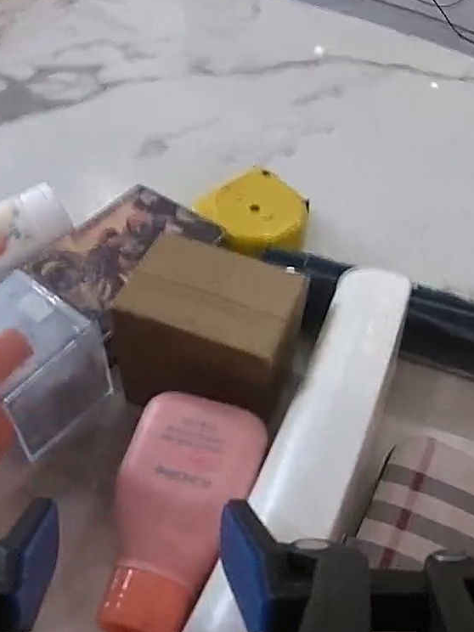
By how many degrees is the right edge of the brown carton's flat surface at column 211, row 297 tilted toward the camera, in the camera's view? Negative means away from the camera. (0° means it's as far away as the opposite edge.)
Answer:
0
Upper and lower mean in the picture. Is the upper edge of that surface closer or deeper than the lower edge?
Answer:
Deeper.
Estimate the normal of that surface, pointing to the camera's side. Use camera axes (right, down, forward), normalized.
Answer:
[0.04, -0.64, -0.76]
